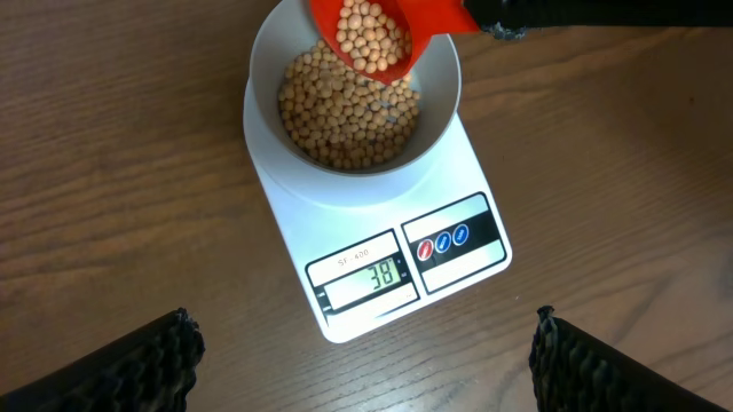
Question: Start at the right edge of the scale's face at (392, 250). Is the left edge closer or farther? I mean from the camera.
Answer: Closer

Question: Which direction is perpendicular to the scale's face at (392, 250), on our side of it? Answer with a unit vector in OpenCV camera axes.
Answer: (0.14, -0.01, -0.99)

